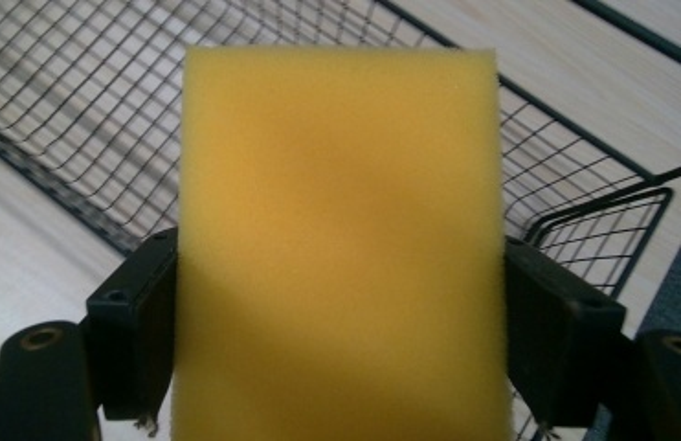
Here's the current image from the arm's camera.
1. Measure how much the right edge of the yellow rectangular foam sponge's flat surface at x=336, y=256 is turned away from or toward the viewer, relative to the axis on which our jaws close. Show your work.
Normal (right, down, forward): [0.14, -0.07, -0.99]
Line between the fingertips: [0.99, 0.01, 0.13]
Result: 1 deg away from the viewer.
